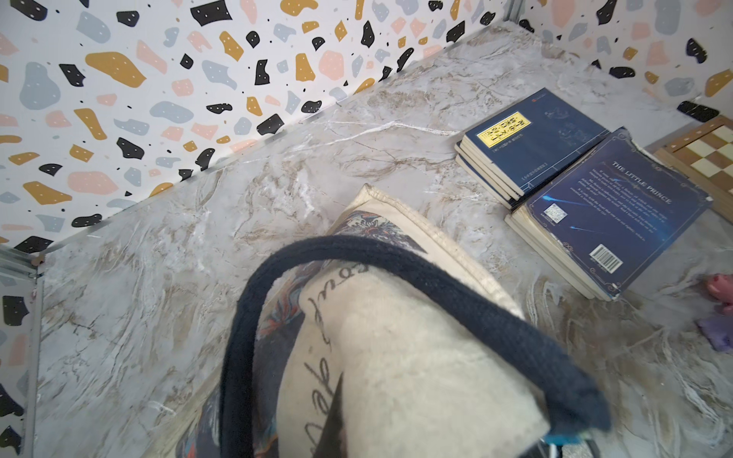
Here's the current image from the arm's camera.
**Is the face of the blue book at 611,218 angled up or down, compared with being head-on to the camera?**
Up

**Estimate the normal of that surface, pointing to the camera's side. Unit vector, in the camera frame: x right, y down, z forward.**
x=-0.05, y=-0.40, z=-0.91

